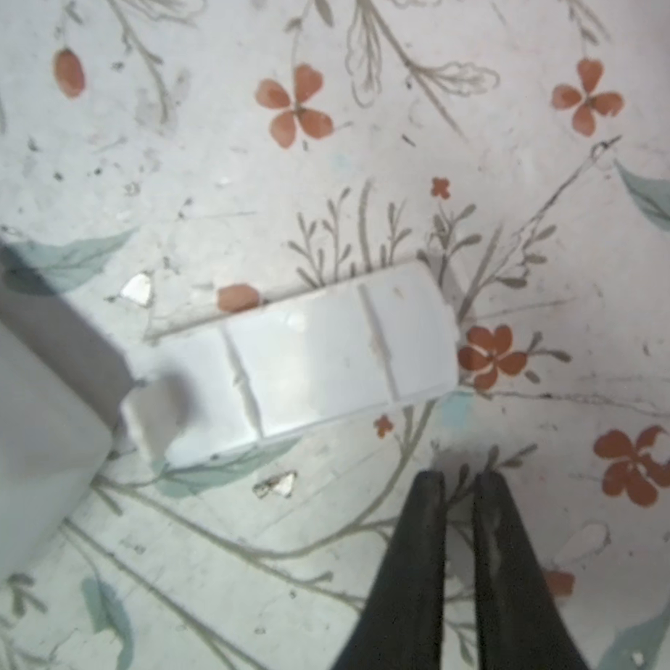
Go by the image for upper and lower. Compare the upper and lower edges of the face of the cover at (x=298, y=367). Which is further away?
Lower
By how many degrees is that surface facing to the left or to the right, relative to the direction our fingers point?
0 degrees
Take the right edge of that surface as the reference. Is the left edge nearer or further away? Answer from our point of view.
Further away
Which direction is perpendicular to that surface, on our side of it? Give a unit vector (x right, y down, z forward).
x=-0.23, y=0.30, z=-0.93
